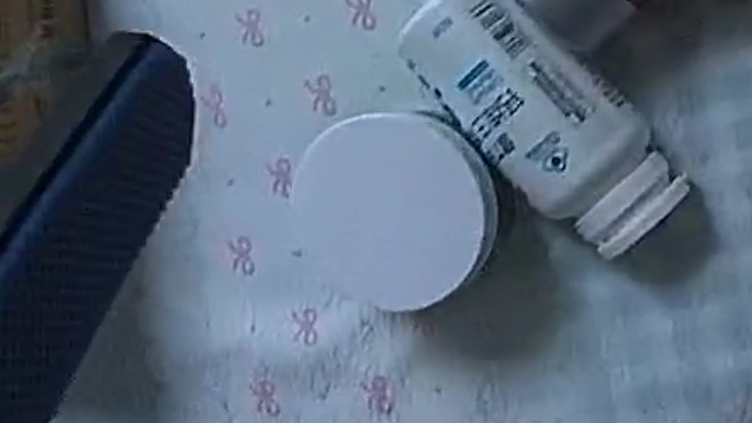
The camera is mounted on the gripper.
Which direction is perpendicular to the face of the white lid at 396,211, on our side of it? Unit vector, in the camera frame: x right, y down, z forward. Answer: (-0.33, 0.12, -0.94)
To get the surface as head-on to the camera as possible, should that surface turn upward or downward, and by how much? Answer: Turn it upward by 8 deg.
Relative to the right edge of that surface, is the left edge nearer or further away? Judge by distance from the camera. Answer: Further away.
